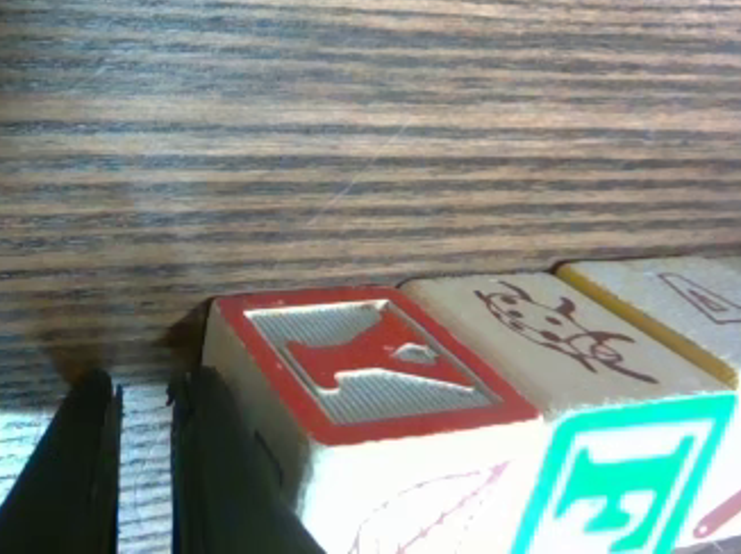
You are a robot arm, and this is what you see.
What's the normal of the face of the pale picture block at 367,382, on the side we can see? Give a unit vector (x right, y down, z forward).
x=0.21, y=-0.87, z=-0.45

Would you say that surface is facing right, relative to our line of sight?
yes

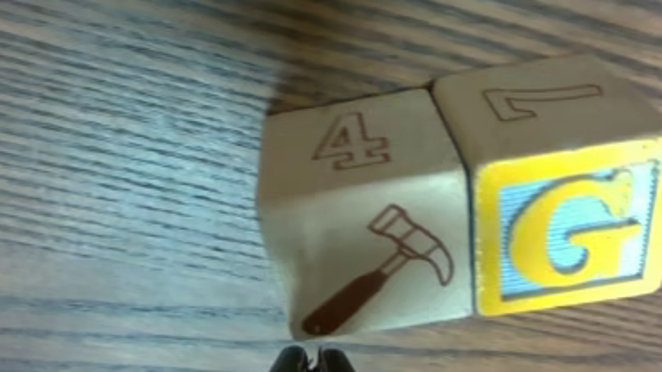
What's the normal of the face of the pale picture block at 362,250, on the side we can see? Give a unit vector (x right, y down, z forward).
x=0.07, y=0.46, z=-0.88

